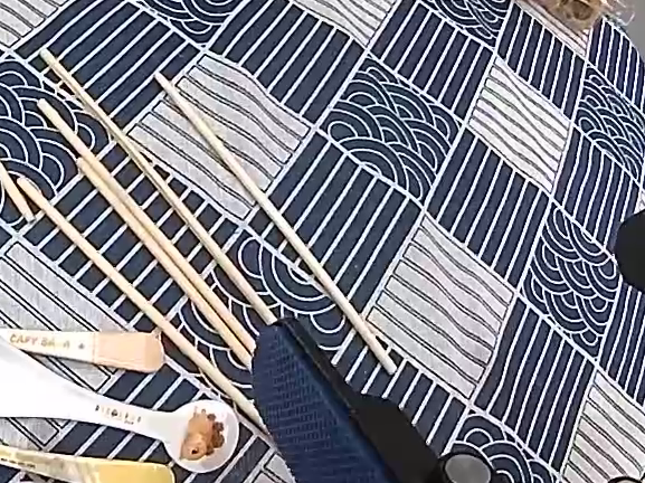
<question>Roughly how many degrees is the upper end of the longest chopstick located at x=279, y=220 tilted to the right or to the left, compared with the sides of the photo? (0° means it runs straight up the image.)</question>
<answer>39 degrees left</answer>
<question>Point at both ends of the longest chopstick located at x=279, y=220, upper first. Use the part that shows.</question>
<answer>x=154, y=73 and x=393, y=373</answer>
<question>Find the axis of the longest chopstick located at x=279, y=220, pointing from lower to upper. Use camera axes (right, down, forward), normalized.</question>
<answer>[-0.64, -0.77, 0.05]</answer>
